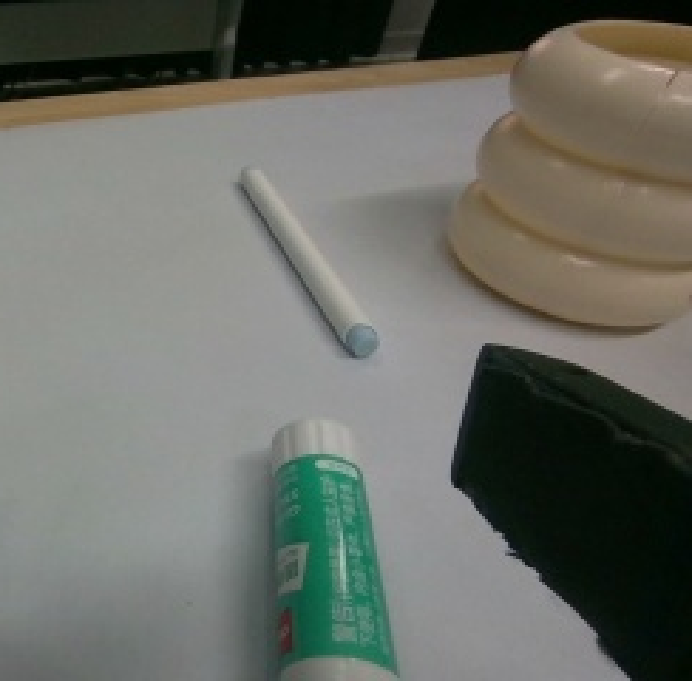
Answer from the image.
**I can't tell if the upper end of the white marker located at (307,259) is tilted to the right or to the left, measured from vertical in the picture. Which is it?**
left

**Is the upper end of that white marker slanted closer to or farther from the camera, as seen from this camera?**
farther

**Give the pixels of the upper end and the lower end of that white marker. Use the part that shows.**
(246,168) and (369,353)

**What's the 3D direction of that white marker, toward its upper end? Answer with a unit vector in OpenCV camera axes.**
(-0.39, -0.66, 0.65)

